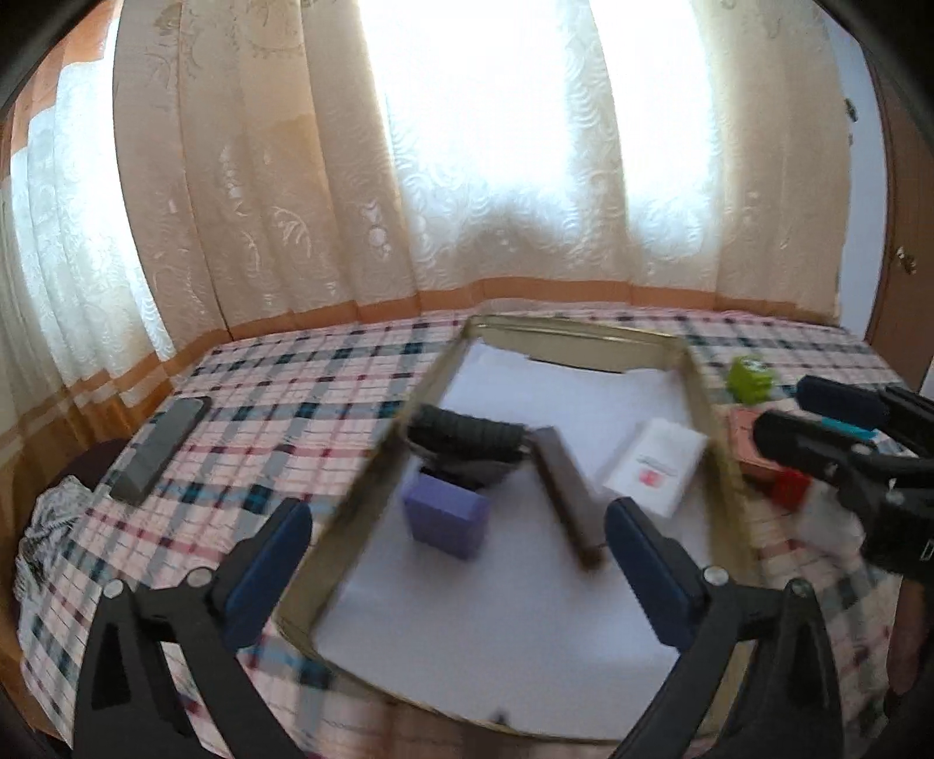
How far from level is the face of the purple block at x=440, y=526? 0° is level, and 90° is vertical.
86°

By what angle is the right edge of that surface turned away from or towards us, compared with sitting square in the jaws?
26° towards

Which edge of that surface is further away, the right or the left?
Left

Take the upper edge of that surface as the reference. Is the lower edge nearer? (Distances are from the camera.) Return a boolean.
False

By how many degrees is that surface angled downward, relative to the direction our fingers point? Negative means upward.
19

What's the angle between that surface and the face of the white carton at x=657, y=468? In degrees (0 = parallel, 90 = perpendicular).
85°

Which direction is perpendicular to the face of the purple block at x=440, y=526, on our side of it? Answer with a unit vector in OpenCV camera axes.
(-0.41, 0.47, -0.79)

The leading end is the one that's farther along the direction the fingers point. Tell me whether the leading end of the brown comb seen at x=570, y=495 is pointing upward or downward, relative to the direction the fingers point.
Up

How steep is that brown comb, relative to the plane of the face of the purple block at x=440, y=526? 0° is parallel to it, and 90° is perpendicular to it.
53°

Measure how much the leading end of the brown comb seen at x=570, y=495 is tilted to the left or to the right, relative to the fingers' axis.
12° left

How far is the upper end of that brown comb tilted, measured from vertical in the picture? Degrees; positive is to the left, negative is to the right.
23

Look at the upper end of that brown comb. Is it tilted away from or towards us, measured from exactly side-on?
Away

